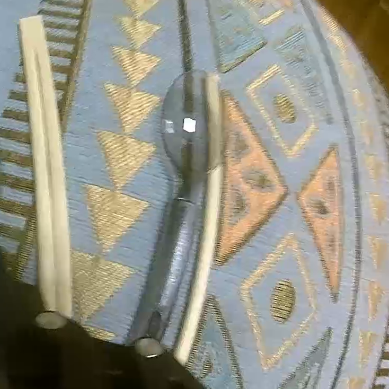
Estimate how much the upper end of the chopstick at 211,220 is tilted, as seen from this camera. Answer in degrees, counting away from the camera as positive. 22
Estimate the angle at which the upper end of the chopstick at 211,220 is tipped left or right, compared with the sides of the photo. 7 degrees right
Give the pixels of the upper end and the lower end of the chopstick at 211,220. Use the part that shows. 212,73 and 177,363
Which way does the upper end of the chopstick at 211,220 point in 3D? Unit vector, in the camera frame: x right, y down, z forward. (0.10, -0.92, 0.37)
